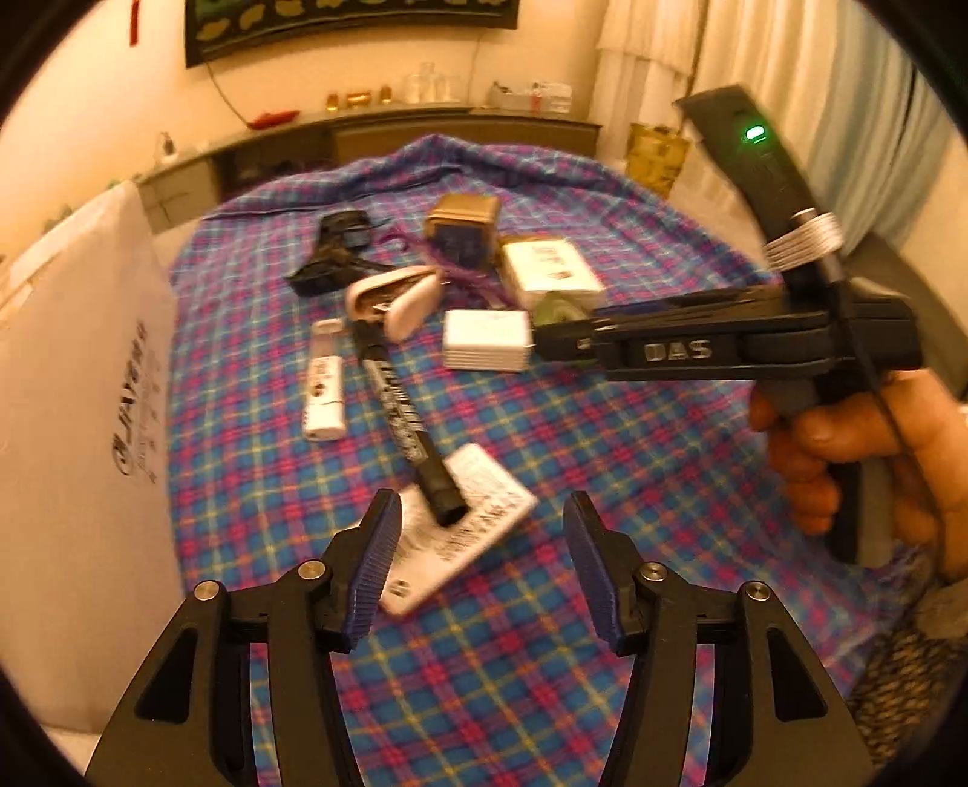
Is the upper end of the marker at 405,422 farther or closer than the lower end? Farther
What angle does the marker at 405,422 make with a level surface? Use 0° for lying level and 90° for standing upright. 4 degrees
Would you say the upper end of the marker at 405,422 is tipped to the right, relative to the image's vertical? No
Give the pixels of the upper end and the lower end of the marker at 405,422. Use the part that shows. 357,320 and 456,523
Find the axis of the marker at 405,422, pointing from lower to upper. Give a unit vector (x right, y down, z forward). x=-0.47, y=-0.65, z=0.60
